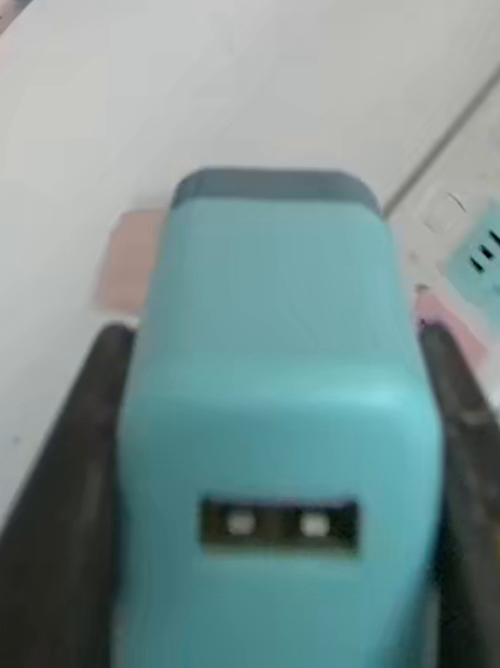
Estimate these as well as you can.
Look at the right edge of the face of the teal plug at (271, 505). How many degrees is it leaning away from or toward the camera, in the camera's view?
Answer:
1 deg toward the camera.
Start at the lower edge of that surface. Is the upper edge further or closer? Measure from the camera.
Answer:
Closer.
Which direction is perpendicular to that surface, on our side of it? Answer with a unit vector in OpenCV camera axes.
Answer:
x=-0.04, y=0.43, z=-0.90
